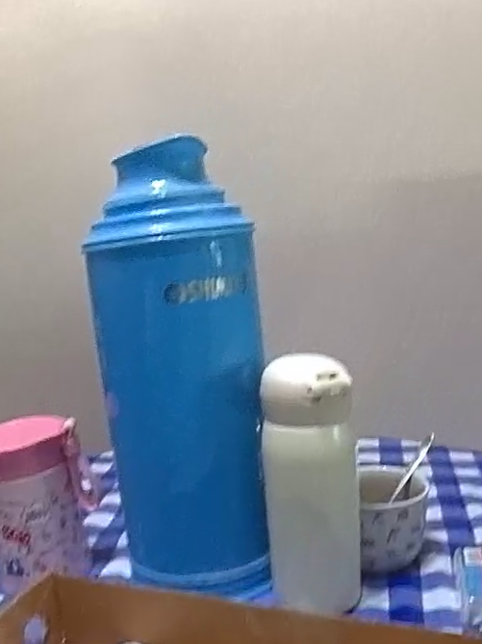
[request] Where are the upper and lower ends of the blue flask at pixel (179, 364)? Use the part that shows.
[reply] (159, 137) and (203, 595)
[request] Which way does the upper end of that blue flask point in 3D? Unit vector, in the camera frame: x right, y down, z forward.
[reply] x=-0.07, y=-0.99, z=-0.10
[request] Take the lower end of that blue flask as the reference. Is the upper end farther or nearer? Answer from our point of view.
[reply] nearer
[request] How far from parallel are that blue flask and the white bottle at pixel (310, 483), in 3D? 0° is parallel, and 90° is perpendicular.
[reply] 3°
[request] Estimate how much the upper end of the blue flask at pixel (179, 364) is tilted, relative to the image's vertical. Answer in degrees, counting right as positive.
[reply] -6
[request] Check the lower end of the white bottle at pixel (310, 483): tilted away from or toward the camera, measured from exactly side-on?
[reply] away
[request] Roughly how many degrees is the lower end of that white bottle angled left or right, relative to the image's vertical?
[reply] right by 4°
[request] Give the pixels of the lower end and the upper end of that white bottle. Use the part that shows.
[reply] (318, 614) and (300, 354)
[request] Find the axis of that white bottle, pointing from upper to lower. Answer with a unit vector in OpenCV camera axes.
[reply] x=0.10, y=0.98, z=0.15
